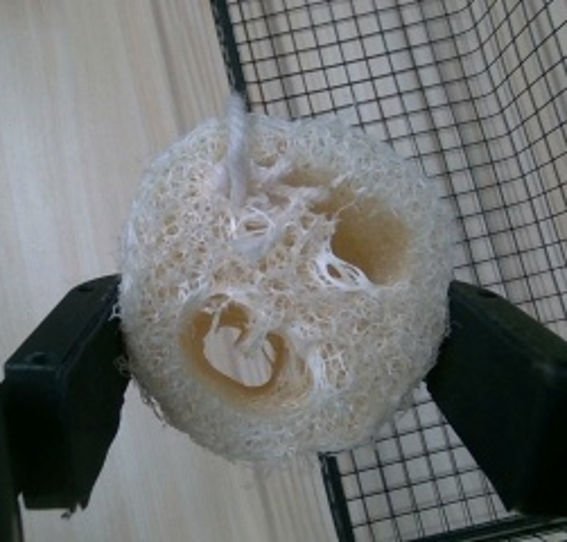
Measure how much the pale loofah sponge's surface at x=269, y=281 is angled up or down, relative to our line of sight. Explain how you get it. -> Normal (right, down, forward): [0.16, 0.09, -0.98]
Result: 7 deg down.
